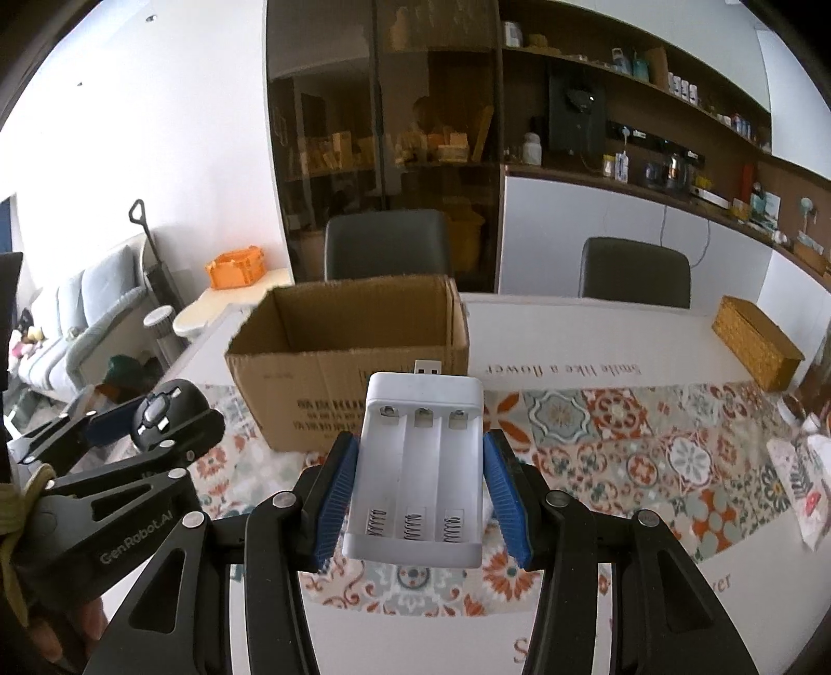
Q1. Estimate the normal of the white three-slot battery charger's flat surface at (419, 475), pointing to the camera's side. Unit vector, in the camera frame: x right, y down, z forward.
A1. [0.01, -0.66, -0.75]

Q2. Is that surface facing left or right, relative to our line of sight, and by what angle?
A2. 1 degree right.

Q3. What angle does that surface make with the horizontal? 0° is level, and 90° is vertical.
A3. 15 degrees.

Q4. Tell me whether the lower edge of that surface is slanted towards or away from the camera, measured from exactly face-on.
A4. Towards.

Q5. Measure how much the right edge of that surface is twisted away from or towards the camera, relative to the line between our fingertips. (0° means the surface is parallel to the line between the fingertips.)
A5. 1 degree away.

